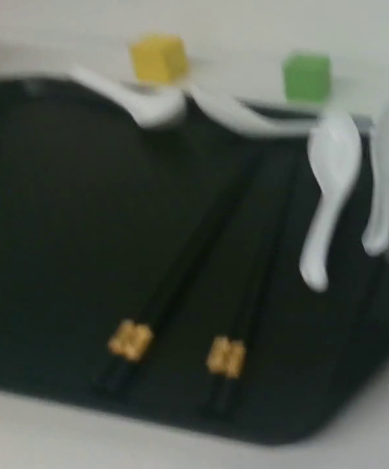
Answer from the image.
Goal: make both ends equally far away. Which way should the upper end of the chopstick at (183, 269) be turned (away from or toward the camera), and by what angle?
turn it 44° toward the camera

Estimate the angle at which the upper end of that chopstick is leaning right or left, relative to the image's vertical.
34° right

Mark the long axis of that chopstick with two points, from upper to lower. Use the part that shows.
(257, 157) and (101, 393)

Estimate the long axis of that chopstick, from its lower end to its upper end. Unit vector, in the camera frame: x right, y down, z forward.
x=0.38, y=-0.60, z=0.71

